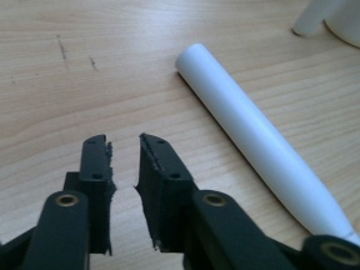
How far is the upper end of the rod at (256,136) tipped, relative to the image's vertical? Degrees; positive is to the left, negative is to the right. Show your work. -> Ends: upper (184,50); lower (350,248)
Result: 40
